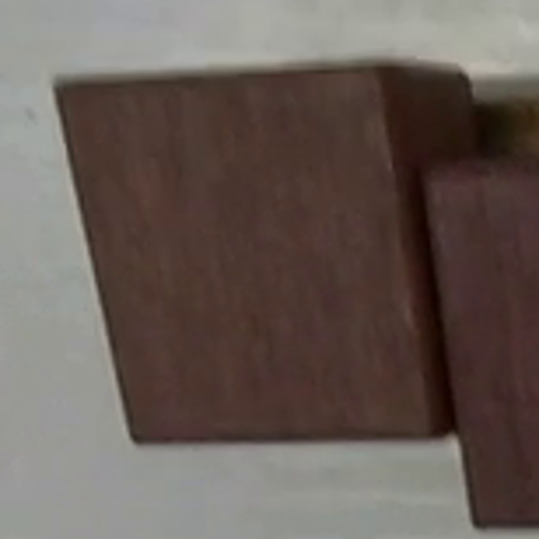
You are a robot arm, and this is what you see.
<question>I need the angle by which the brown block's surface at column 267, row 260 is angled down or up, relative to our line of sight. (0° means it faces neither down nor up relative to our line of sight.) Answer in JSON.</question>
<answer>{"direction": "down", "degrees": 5}</answer>
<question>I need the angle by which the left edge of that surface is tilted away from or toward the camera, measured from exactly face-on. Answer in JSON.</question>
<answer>{"direction": "away", "degrees": 33}</answer>
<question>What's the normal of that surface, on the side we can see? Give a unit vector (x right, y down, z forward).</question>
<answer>x=-0.54, y=0.08, z=-0.84</answer>
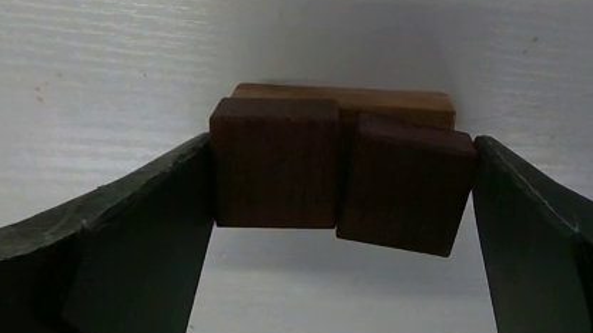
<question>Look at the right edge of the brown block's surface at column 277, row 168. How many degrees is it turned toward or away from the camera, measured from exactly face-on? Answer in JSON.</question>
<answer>{"direction": "toward", "degrees": 4}</answer>
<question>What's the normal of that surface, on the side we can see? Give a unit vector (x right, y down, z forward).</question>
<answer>x=-0.03, y=0.49, z=-0.87</answer>
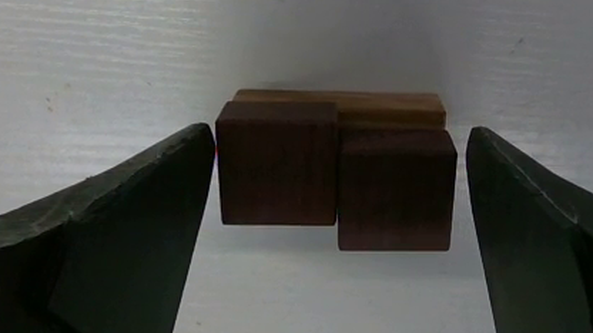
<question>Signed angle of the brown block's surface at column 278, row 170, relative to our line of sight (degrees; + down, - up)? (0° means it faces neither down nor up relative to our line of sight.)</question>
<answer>25</answer>
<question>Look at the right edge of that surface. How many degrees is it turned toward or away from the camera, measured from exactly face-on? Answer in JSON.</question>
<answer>{"direction": "toward", "degrees": 5}</answer>
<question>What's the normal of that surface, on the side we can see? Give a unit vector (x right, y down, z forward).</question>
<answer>x=-0.04, y=0.41, z=-0.91</answer>
